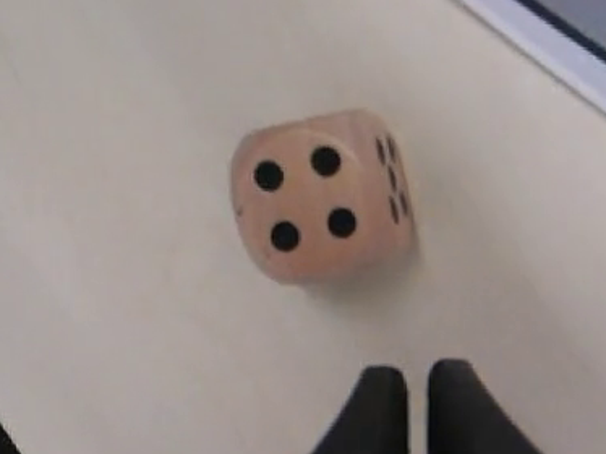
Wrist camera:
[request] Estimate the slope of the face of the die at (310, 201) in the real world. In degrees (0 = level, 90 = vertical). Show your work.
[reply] Normal (right, down, forward): (-0.29, 0.12, -0.95)
Up: (-0.27, 0.13, -0.95)
Result: 1 degree
